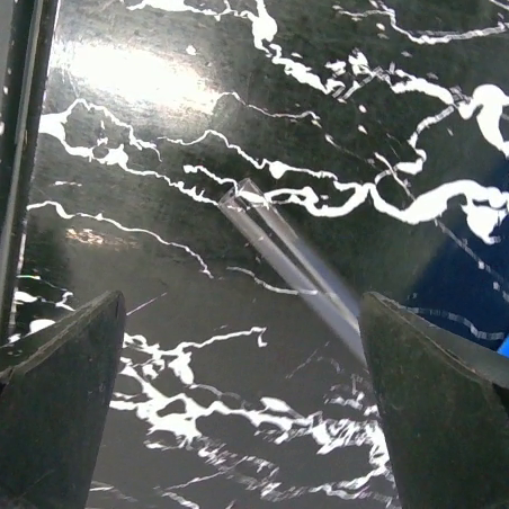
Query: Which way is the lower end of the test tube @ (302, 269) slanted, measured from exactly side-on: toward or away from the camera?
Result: away
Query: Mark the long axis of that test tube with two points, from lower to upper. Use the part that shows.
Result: (376, 354) and (232, 189)
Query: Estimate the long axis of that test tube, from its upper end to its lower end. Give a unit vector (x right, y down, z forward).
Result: [0.64, 0.71, 0.30]
